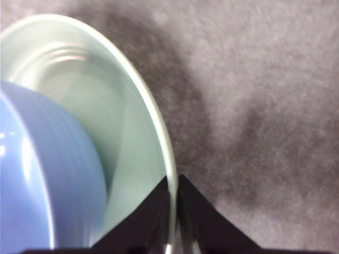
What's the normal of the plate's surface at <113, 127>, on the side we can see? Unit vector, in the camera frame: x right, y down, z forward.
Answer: [-0.41, 0.07, -0.91]
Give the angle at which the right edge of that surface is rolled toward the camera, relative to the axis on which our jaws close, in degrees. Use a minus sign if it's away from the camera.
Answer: 24
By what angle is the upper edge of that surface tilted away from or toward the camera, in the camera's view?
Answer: Toward the camera by 5 degrees.
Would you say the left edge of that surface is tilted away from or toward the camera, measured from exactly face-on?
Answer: Away from the camera.
